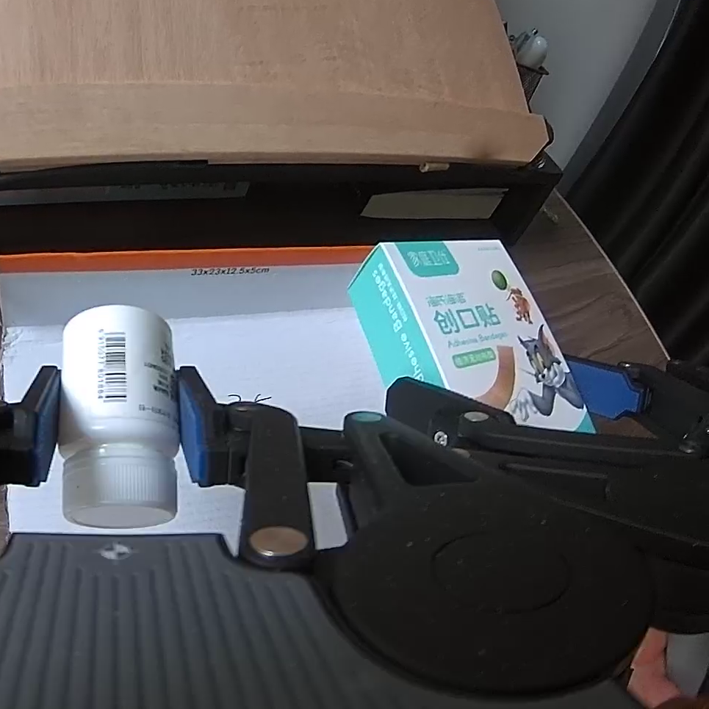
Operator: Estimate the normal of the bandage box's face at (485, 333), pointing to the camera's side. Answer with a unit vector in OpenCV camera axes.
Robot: [0.43, -0.50, -0.75]
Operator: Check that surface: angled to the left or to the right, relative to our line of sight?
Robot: To the right.
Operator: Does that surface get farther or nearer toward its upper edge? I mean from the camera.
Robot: Farther.
